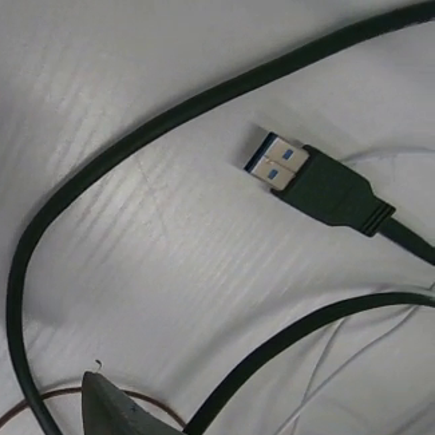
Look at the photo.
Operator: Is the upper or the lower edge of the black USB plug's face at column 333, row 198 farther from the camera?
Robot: Lower.
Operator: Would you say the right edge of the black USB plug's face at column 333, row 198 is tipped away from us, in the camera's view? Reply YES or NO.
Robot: YES
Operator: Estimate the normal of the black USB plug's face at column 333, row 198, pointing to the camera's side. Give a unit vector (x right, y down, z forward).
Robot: [0.40, 0.38, -0.84]
